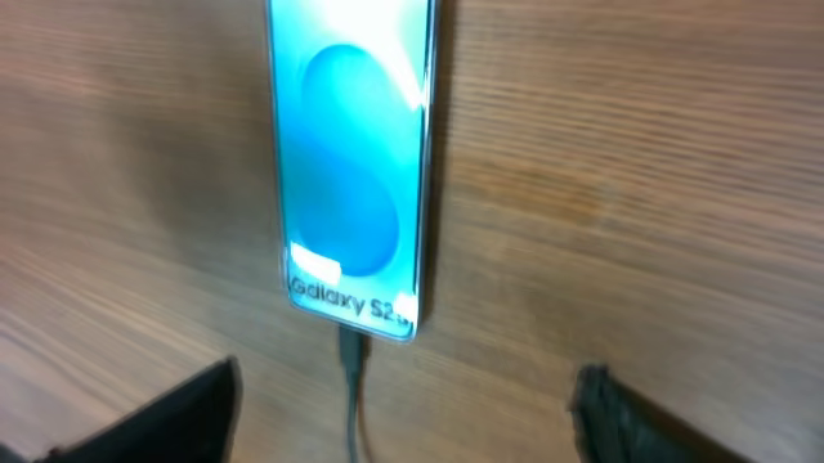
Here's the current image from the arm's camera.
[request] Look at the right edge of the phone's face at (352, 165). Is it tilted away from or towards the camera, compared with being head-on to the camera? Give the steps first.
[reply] Normal (right, down, forward): [-0.41, 0.31, -0.86]
Result: Towards the camera
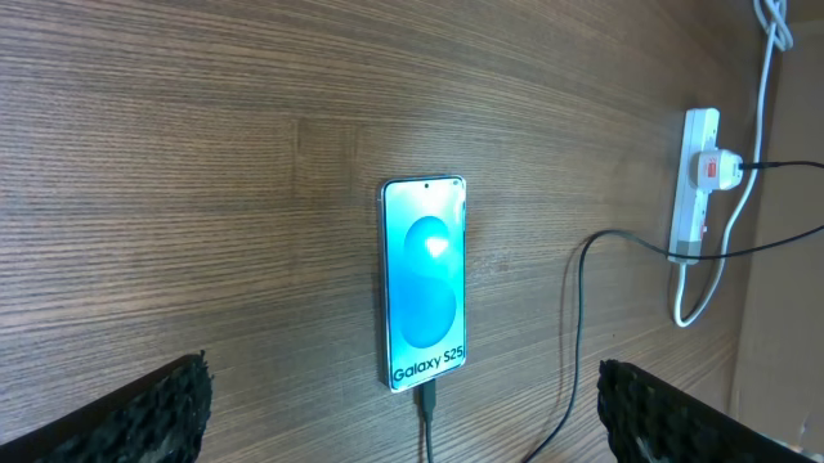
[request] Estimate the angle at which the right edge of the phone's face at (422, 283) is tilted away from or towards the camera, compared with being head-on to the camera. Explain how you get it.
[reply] Normal (right, down, forward): [0.58, 0.13, -0.81]
Result: 38 degrees away from the camera
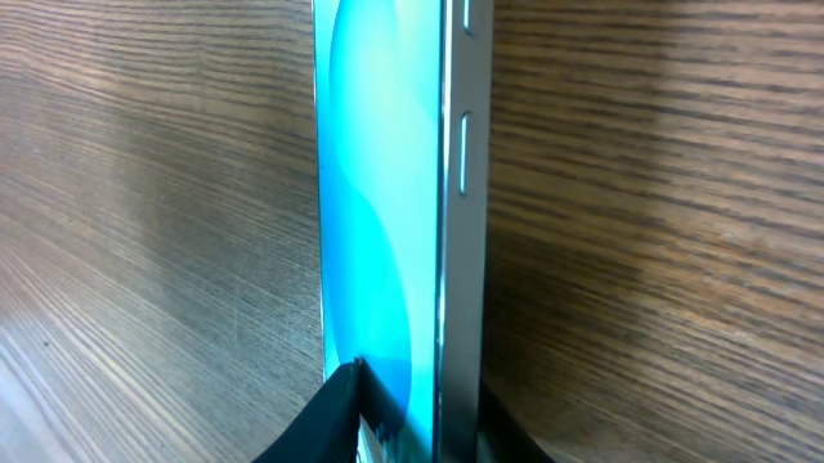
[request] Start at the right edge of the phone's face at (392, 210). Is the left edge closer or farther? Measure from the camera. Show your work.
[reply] Normal (right, down, forward): [-0.79, 0.08, -0.61]
Result: Farther
